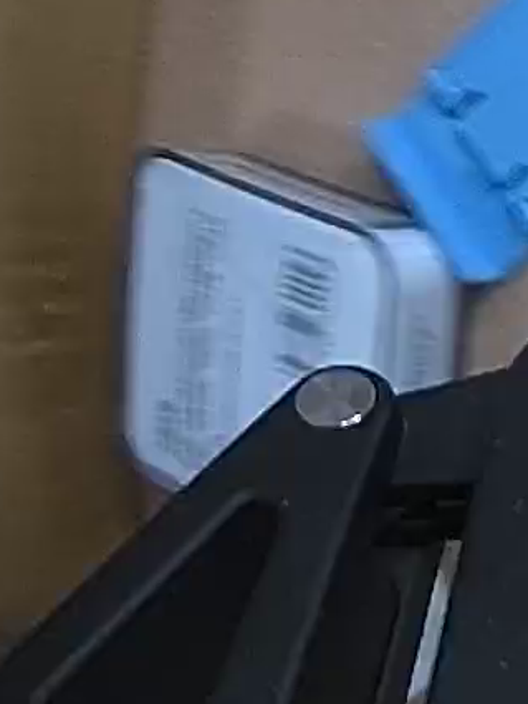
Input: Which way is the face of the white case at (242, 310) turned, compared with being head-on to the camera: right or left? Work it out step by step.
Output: Normal (right, down, forward): [-0.69, 0.15, -0.71]
Result: Left.
